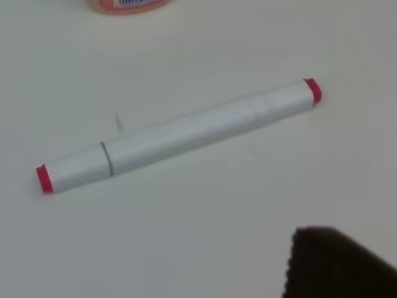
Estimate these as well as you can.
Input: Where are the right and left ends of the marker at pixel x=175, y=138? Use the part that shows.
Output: x=321, y=90 and x=39, y=183
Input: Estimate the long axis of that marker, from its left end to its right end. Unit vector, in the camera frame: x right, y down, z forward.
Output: (0.91, -0.32, 0.27)
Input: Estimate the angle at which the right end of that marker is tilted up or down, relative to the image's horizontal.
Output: up by 18 degrees
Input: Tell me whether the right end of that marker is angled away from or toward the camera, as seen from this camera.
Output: away
